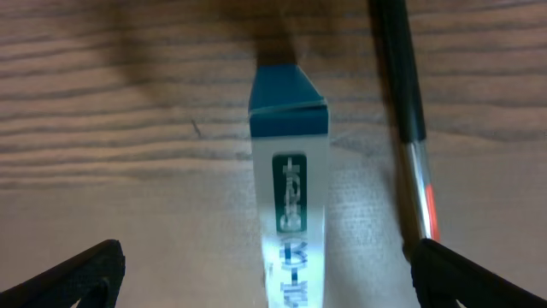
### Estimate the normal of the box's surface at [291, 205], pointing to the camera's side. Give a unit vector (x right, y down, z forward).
x=0.02, y=0.45, z=-0.89

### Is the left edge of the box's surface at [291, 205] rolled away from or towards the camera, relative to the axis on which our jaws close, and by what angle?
towards by 2 deg

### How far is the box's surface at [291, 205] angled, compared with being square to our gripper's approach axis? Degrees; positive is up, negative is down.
-1

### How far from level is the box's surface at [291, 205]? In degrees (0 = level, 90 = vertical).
2 deg

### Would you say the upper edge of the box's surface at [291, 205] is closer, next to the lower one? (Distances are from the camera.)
yep

